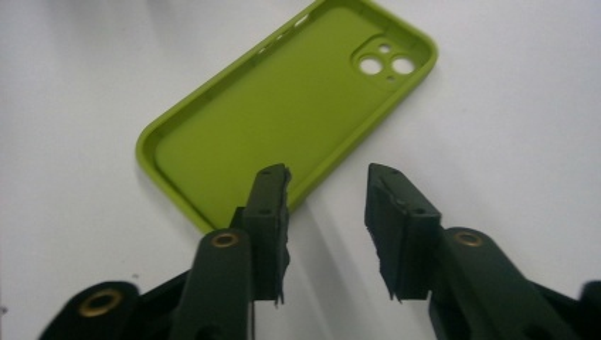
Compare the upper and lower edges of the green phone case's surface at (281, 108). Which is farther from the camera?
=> The upper edge.
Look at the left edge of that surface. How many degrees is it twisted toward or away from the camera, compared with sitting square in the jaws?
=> 0 degrees.
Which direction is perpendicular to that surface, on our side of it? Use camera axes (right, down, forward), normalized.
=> (0.00, -0.38, -0.92)
